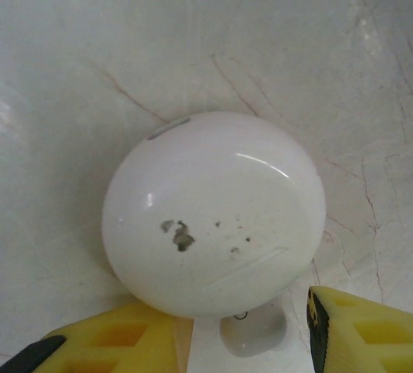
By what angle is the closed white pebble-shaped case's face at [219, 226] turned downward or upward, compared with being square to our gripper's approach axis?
6 deg up
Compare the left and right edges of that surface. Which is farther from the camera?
Right
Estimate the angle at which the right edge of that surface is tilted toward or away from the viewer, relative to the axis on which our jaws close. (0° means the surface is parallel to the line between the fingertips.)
12 deg away
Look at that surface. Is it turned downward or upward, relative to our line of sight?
Down
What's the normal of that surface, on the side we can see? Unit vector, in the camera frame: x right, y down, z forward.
x=0.09, y=0.33, z=-0.94
